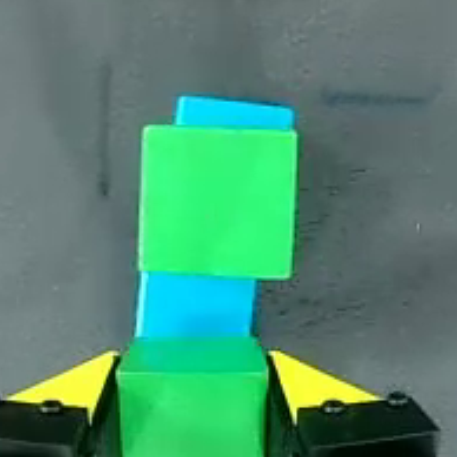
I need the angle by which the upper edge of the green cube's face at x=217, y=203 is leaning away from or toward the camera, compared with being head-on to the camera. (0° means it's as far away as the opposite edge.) Toward by 3 degrees
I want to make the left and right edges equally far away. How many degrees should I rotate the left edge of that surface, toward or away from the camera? Turn it toward the camera by 2 degrees
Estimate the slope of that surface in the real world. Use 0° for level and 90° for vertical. 1 degree
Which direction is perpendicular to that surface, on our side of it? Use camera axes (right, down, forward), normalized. x=-0.01, y=0.11, z=-0.99
